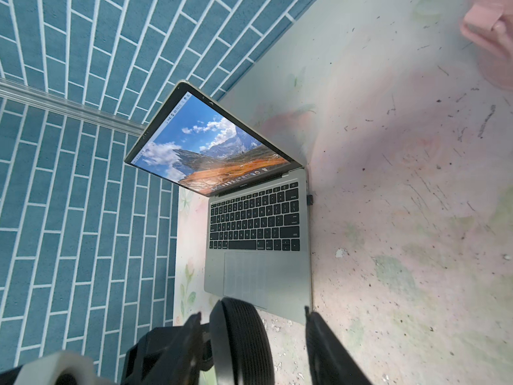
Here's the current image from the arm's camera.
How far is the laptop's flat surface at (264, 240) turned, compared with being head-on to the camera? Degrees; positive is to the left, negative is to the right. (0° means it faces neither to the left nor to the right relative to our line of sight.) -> 46
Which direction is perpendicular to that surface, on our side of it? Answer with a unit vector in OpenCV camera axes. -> [-0.75, -0.14, -0.65]
